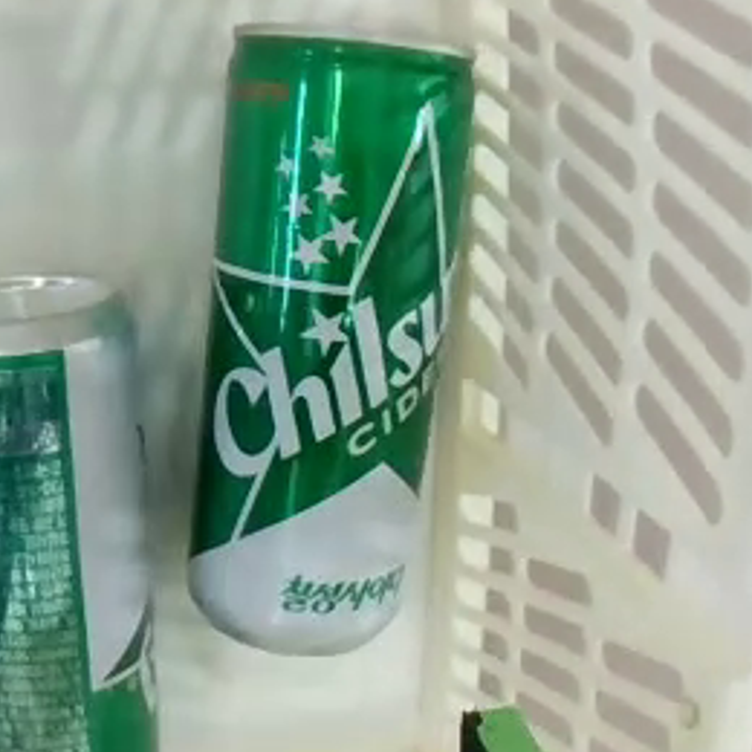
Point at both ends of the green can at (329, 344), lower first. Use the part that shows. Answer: (287, 652) and (360, 33)
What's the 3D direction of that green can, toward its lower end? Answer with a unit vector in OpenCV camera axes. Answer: x=-0.13, y=0.96, z=0.26
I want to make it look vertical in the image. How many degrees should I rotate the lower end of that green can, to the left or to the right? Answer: Turn it right by 7°.
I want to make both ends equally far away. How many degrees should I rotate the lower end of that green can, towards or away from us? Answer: Turn it towards us by 15°.
